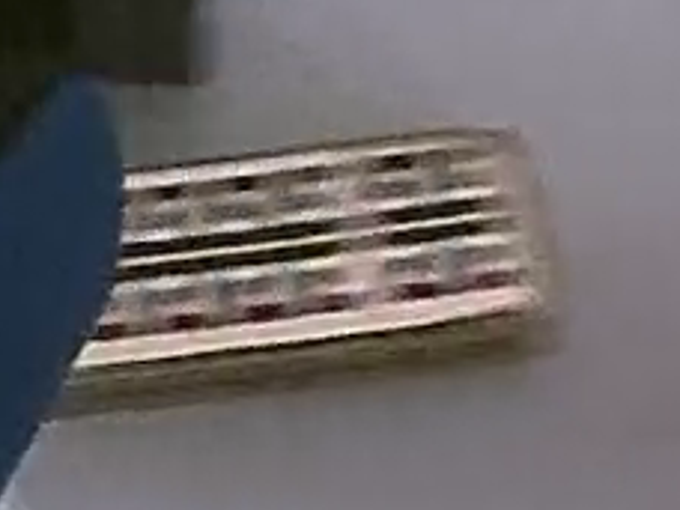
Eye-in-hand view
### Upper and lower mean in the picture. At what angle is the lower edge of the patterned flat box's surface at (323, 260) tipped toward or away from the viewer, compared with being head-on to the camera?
14 degrees toward the viewer

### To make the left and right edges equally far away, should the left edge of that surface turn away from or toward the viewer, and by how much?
Turn it 5 degrees toward the viewer

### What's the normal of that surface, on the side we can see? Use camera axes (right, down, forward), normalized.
x=-0.08, y=-0.24, z=-0.97

